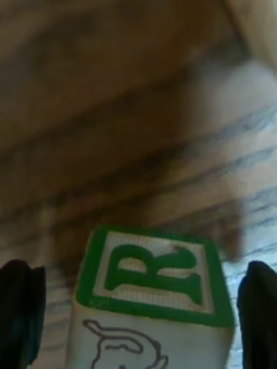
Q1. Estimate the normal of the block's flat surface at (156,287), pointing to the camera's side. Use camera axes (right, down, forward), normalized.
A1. (0.14, -0.86, -0.48)

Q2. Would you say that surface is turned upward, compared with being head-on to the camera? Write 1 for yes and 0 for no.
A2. 1

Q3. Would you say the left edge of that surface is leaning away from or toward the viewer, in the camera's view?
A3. toward the viewer

